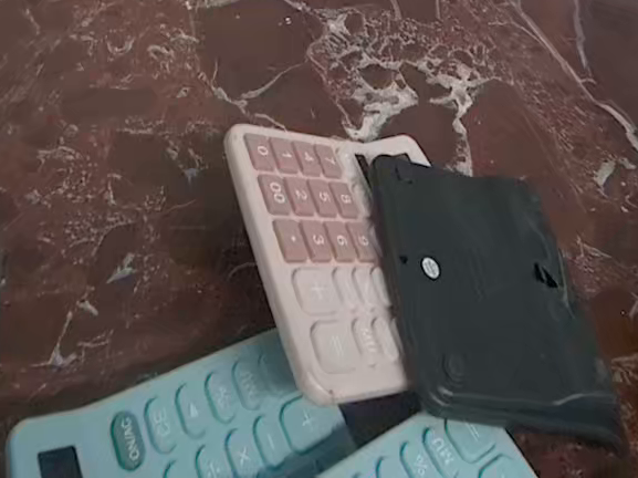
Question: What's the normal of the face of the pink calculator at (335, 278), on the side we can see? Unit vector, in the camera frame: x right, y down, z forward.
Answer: (0.62, -0.52, -0.59)

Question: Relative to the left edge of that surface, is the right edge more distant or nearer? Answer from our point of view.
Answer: more distant

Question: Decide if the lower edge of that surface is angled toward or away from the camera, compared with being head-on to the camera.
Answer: toward

